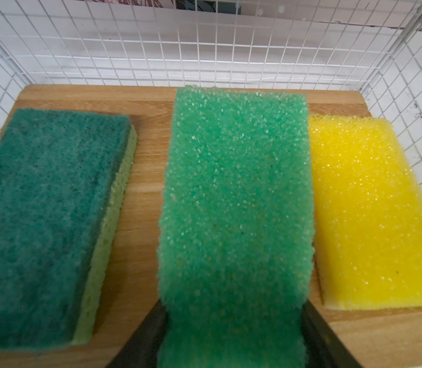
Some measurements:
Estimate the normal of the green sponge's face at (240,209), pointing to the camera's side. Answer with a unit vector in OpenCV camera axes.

[-0.03, -0.31, -0.95]

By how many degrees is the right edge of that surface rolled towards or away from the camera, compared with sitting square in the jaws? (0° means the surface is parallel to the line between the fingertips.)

away by 3°

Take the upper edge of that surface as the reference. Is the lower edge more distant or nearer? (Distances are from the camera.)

nearer

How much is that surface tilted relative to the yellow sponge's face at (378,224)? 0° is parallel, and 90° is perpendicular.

8°

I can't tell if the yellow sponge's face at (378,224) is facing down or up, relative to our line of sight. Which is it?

up

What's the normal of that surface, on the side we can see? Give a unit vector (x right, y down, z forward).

[-0.02, -0.43, -0.90]

